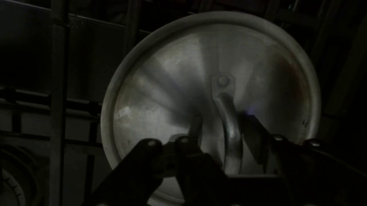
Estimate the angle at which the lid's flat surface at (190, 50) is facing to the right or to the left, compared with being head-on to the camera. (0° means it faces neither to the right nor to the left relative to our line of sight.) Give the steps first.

Normal (right, down, forward): x=0.13, y=0.29, z=-0.95
Result: Right by 10°

